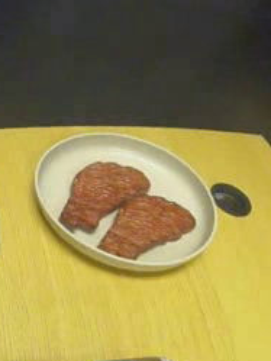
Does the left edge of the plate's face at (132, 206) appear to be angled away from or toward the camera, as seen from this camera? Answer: toward
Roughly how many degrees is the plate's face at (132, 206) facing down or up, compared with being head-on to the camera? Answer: up by 44 deg
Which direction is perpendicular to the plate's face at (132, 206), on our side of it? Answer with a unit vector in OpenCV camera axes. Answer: [0.25, -0.72, -0.65]
